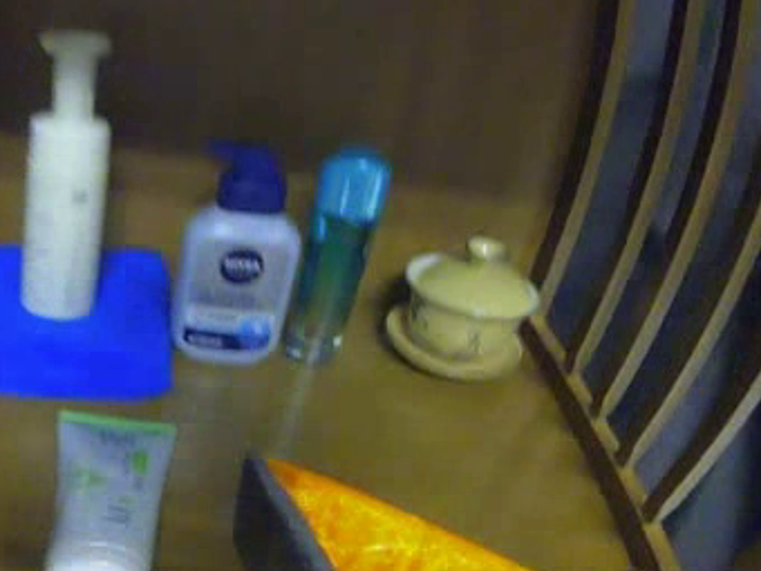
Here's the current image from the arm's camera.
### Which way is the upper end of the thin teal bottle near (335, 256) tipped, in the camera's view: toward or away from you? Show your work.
Ends: upper (359, 147); lower (306, 364)
Axis, lower to upper (right, down, forward): (0.22, -0.82, -0.53)
Result: Toward me

